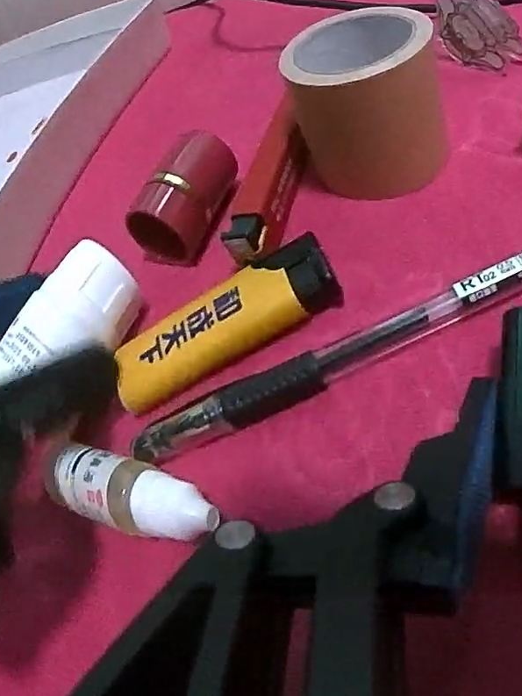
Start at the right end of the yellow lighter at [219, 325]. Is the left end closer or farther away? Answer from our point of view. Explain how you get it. Ends: left [115, 390]; right [328, 262]
Axis, right to left (right, down, forward): [-0.85, 0.48, 0.23]
Result: Farther away
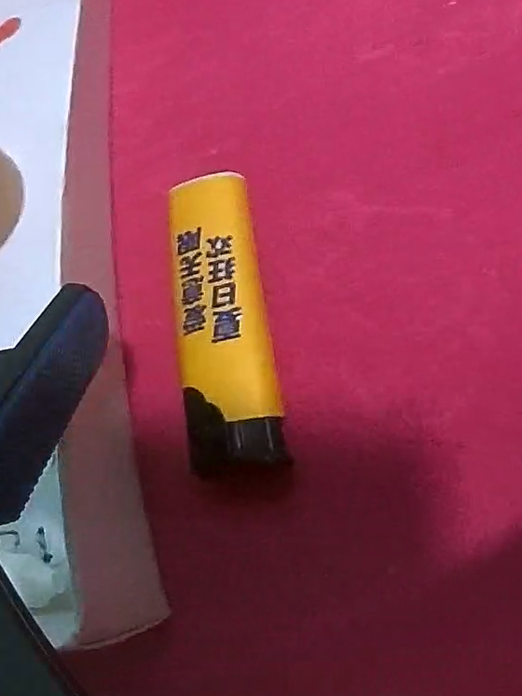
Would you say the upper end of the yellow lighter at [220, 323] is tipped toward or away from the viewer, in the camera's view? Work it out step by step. Ends: upper [207, 174]; lower [240, 471]
Axis, lower to upper (right, down, forward): [-0.12, -0.96, 0.26]
Result: Away from the viewer
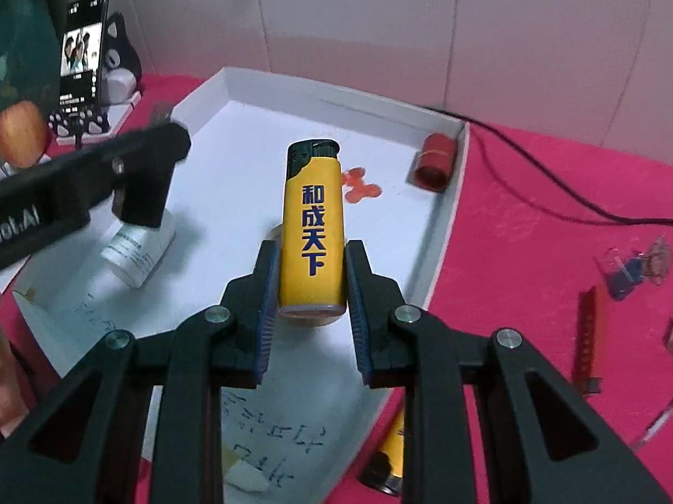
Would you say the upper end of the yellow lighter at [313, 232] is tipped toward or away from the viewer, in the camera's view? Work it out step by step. Ends: upper [312, 139]; lower [313, 325]
Axis, lower to upper (right, down, forward): [-0.04, -0.89, 0.45]
Result: Away from the viewer
